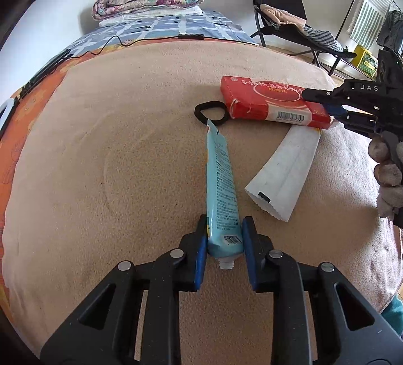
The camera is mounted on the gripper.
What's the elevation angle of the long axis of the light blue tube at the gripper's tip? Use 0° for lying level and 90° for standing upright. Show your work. Ends: upper x=217, y=119; lower x=225, y=269
Axis, lower to upper (right, down, forward): (0.02, -0.83, 0.56)
Up: (0.06, -0.44, -0.89)
Result: 8 deg
